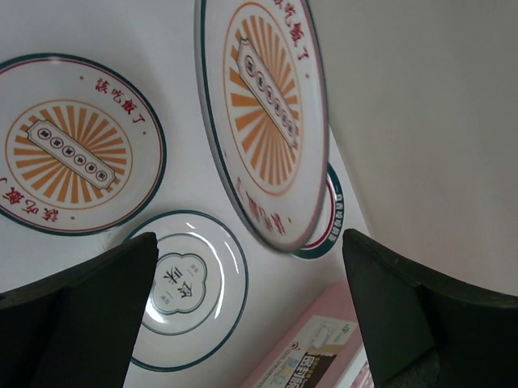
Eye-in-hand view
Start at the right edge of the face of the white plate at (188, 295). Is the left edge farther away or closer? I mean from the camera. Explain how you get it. Normal (right, down, forward): x=0.62, y=-0.08, z=-0.78
Result: closer
